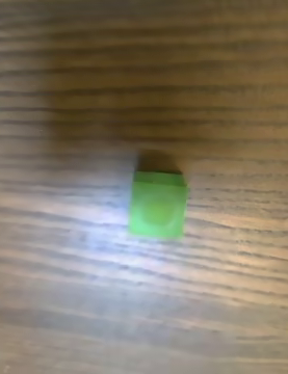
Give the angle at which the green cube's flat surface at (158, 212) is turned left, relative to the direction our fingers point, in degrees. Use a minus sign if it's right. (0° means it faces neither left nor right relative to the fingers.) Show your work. Normal (right, down, forward): (-0.04, 0.06, -1.00)
Fingers: (-0.01, -0.47, 0.89)
Result: 4
